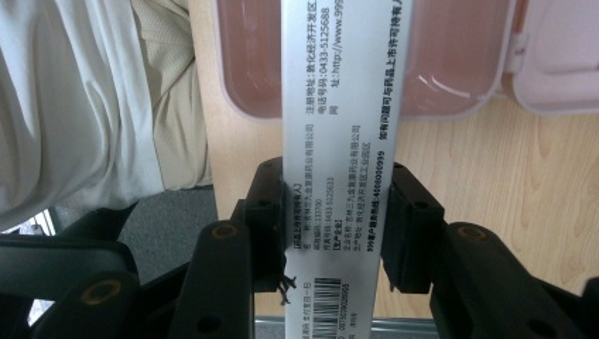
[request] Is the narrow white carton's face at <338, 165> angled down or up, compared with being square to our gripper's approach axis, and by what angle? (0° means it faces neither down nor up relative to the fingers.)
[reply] 3° down.
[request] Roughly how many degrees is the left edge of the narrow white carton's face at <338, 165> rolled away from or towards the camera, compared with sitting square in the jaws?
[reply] 2° away.
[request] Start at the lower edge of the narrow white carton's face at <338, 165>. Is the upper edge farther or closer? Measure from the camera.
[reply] Closer.
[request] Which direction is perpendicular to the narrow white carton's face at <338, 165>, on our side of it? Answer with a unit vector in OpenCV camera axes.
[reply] [-0.02, 0.35, -0.94]
